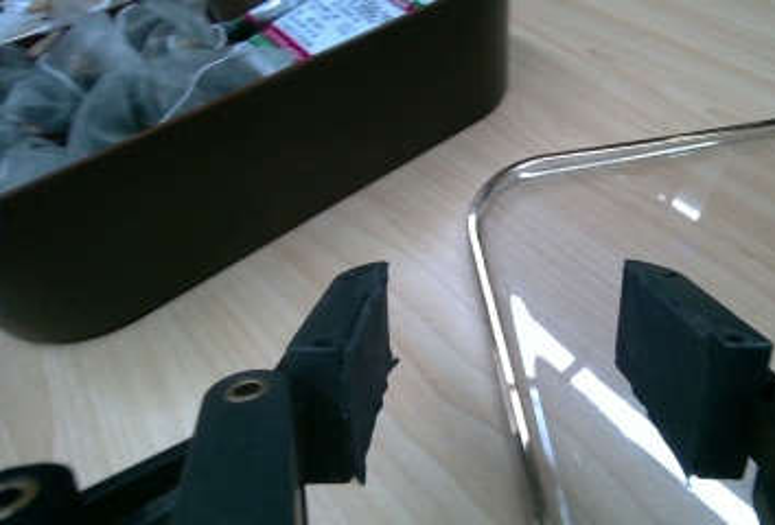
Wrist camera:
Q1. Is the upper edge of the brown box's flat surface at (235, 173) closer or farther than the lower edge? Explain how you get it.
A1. Normal (right, down, forward): [0.56, 0.60, -0.58]
Result: Closer.

